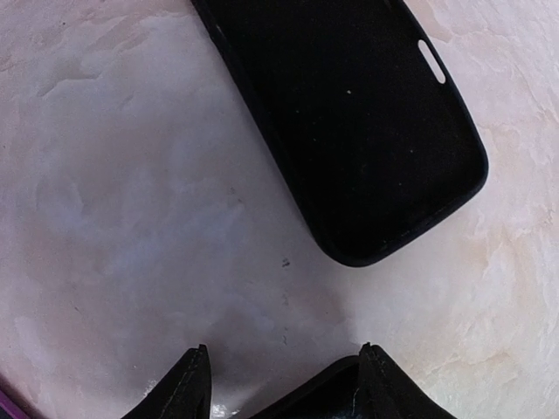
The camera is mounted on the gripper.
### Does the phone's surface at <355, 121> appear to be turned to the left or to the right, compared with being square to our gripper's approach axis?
To the right

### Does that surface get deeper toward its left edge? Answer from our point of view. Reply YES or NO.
NO

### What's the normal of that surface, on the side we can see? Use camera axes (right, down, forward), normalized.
[0.13, -0.03, -0.99]

